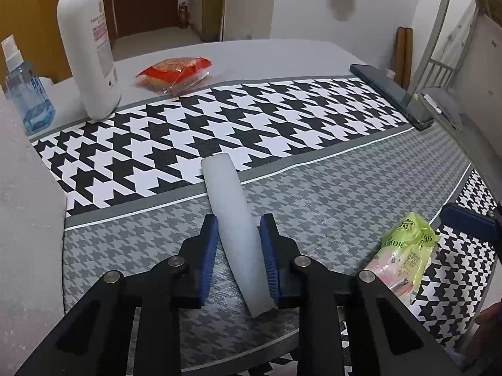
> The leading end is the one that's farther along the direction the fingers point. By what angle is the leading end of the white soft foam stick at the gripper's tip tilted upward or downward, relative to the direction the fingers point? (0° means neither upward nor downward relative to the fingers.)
39° up
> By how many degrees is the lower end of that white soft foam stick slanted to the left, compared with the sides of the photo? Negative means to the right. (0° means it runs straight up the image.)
-17
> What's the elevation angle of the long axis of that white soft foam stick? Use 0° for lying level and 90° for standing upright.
3°
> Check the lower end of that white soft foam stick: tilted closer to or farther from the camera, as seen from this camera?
closer
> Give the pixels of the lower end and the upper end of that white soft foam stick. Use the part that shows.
(263, 314) and (215, 154)
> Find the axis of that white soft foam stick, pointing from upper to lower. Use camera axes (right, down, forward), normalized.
(0.30, 0.84, -0.45)
